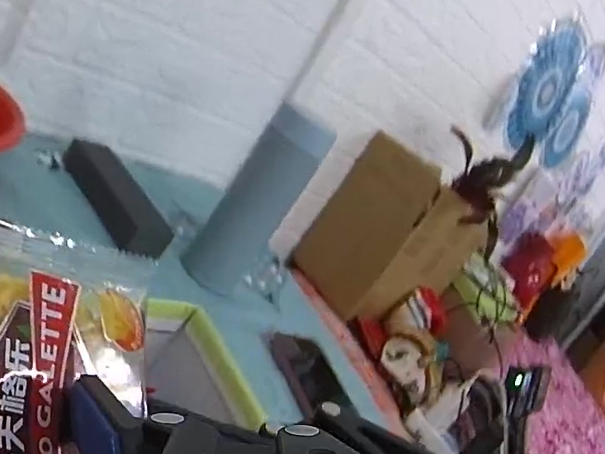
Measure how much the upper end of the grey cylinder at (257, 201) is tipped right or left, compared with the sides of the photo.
32° right.

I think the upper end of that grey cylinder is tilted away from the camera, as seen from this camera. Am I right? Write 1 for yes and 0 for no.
0

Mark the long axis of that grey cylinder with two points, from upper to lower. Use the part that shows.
(309, 115) and (201, 285)

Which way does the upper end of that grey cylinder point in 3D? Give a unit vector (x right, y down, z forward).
x=0.56, y=-0.78, z=-0.27

